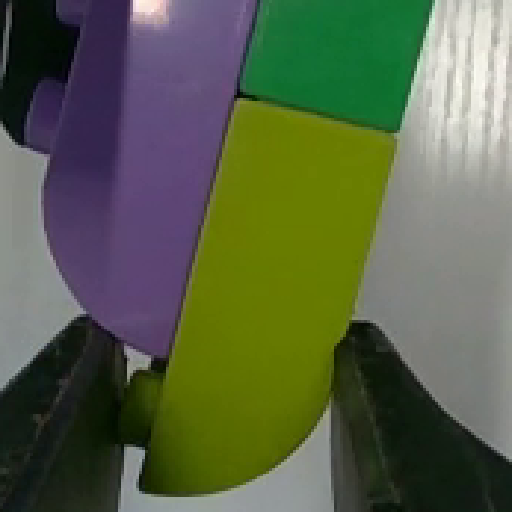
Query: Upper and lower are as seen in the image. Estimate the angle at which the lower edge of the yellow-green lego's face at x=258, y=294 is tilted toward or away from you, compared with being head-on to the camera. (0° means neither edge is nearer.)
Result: away from me by 10°
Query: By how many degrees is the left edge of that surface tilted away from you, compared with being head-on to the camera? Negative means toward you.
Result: -1
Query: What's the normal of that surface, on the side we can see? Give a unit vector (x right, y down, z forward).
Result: [0.01, 0.15, -0.99]
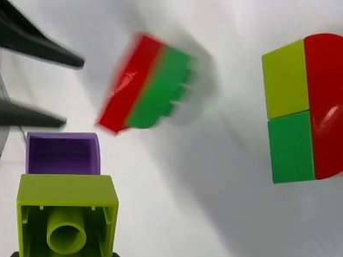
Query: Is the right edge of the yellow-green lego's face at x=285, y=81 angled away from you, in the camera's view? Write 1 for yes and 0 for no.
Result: 0
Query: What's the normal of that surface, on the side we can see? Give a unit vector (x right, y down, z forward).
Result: [-0.69, -0.03, -0.72]
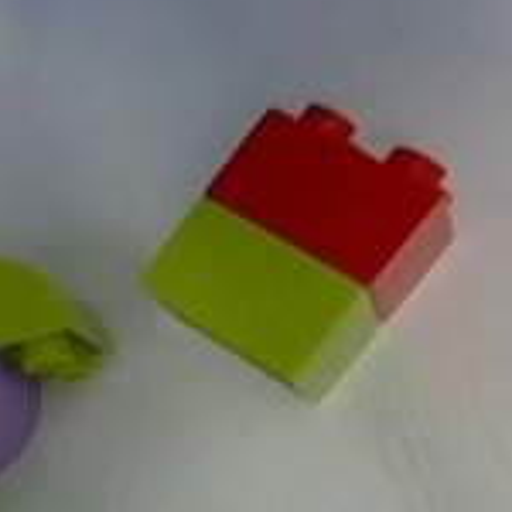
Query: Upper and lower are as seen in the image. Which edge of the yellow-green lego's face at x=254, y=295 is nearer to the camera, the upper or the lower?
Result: the lower edge
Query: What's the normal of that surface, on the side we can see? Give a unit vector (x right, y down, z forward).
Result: [-0.13, -0.20, -0.97]
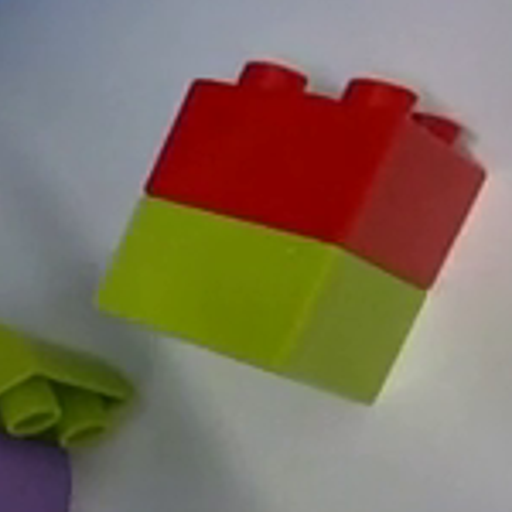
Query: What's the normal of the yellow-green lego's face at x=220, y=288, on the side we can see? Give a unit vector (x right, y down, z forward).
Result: [-0.40, -0.21, -0.89]
